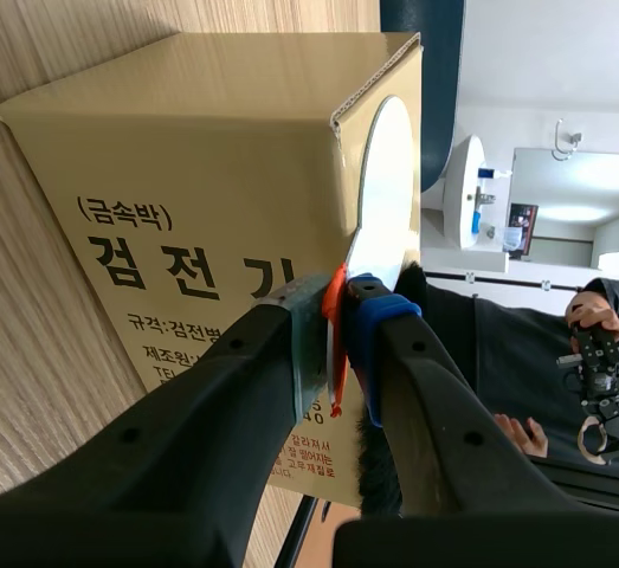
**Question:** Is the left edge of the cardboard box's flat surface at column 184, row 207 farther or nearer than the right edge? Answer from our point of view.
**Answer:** farther

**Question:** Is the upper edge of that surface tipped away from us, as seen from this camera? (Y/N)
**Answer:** N

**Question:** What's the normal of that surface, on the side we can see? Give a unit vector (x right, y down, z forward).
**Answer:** (-0.37, 0.61, -0.70)

